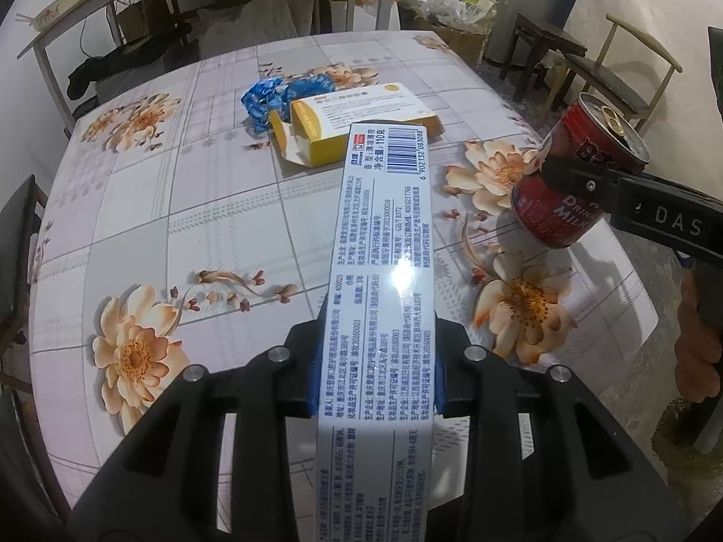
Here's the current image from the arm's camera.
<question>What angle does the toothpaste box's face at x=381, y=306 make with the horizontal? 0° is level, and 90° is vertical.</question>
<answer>6 deg</answer>
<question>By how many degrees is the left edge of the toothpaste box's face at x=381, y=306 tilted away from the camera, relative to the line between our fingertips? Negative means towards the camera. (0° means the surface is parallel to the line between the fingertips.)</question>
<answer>0</answer>
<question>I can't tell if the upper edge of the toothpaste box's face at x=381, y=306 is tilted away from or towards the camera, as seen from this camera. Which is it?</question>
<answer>Away</answer>
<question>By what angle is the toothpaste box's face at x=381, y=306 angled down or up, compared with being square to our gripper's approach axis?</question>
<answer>45 deg up</answer>
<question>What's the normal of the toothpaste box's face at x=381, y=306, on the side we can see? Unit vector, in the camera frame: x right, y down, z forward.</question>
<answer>(-0.04, -0.36, -0.93)</answer>
